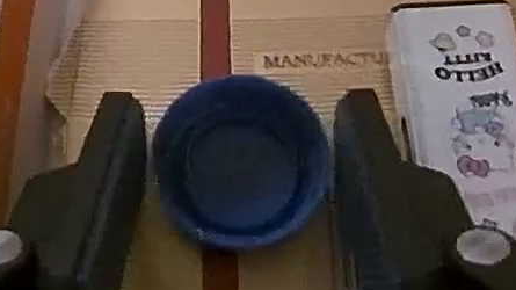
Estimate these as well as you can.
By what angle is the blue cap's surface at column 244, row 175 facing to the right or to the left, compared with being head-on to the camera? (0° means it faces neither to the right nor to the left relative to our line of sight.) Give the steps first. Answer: Normal (right, down, forward): [0.00, 0.02, -1.00]
Result: left by 1°
